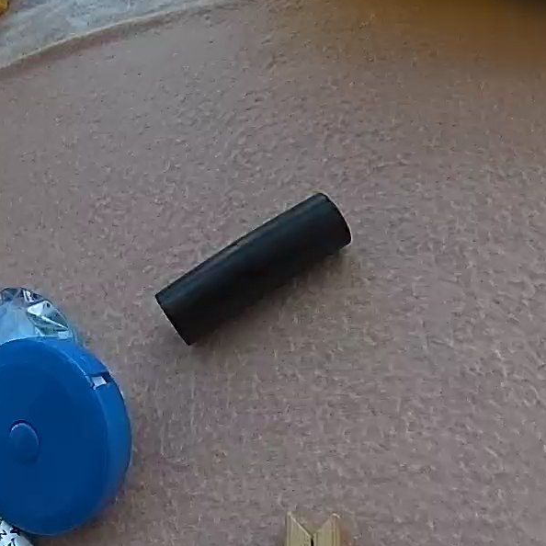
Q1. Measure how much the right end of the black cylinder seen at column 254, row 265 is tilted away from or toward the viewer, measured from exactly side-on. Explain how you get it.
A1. Ends: right column 339, row 212; left column 171, row 323
Axis, left to right (right, down, forward): (0.83, -0.55, 0.13)
Result: 6 degrees away from the viewer

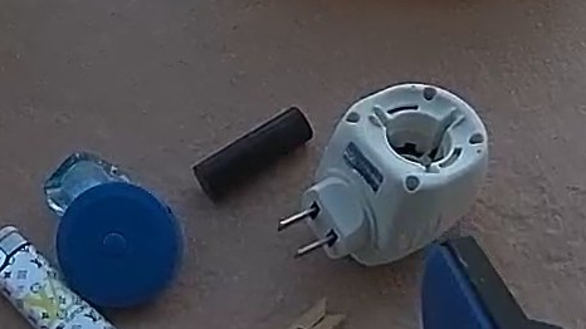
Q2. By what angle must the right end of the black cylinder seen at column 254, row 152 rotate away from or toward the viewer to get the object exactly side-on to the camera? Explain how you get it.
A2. Ends: right column 307, row 119; left column 201, row 185
Axis, left to right (right, down, forward): (0.81, -0.52, 0.28)
Result: turn it 14 degrees toward the viewer

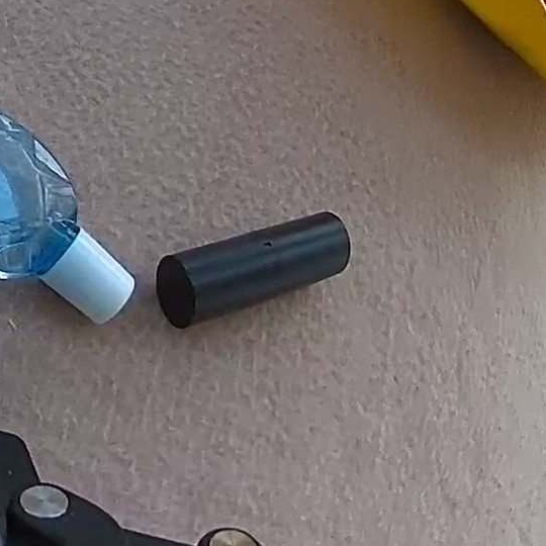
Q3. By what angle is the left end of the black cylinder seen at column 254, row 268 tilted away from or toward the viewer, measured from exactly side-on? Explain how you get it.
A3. Ends: left column 158, row 298; right column 348, row 235
Axis, right to left (right, down, forward): (-0.76, 0.23, -0.61)
Result: 37 degrees toward the viewer

